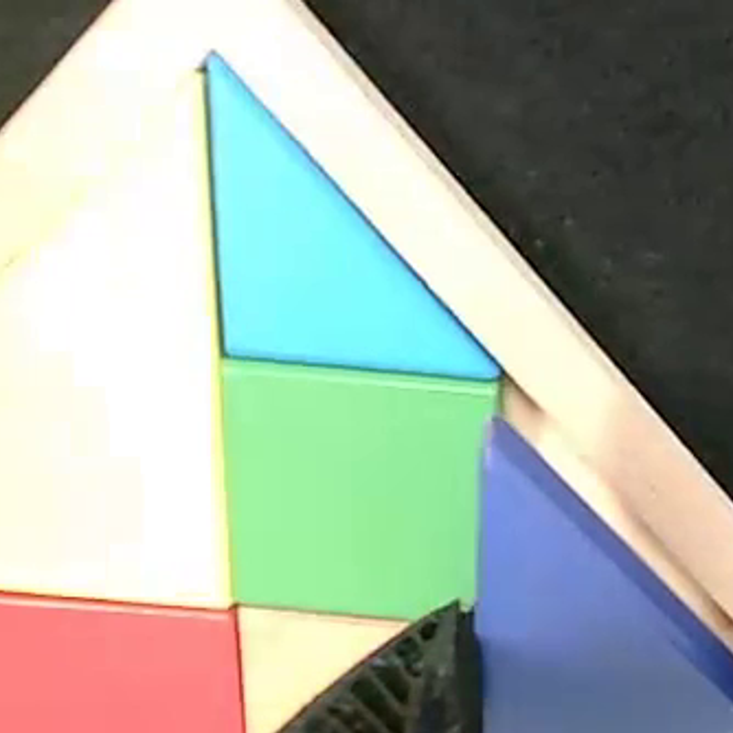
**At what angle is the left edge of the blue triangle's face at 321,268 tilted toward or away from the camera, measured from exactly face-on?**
15 deg away from the camera

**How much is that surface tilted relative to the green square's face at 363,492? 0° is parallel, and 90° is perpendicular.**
1 deg

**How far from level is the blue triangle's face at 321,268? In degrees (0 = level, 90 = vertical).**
2 deg

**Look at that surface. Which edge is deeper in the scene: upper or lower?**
the lower edge

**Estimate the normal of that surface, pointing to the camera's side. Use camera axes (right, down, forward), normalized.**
x=-0.21, y=0.27, z=-0.94

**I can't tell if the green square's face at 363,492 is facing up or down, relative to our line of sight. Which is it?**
down

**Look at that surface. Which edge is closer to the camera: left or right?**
the right edge

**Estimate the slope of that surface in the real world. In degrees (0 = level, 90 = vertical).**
2 deg

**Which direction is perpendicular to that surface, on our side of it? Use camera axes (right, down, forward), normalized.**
x=-0.22, y=0.26, z=-0.94

